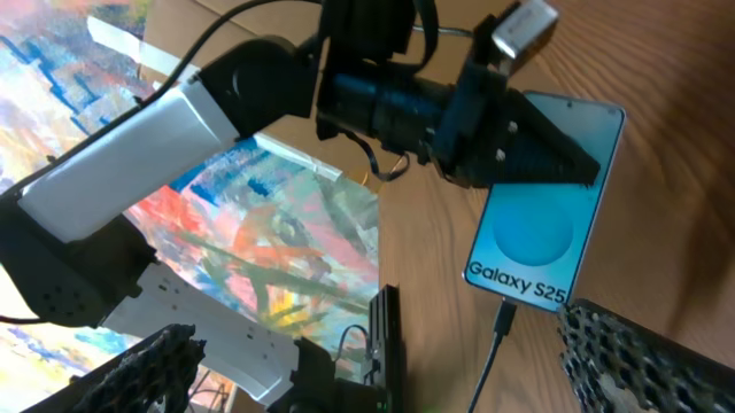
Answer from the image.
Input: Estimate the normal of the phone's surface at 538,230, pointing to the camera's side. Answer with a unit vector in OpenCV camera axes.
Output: x=-0.39, y=-0.14, z=-0.91
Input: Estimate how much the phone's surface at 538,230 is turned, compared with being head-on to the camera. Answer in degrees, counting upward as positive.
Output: 5
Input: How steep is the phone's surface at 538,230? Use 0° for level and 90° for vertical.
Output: 48°
